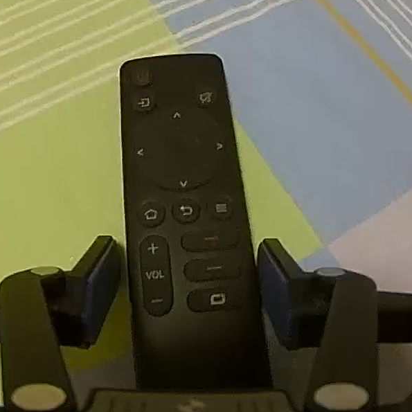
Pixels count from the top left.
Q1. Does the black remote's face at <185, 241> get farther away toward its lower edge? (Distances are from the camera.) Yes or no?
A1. No

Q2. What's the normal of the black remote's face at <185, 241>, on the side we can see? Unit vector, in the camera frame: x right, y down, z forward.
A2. [0.03, -0.38, -0.93]

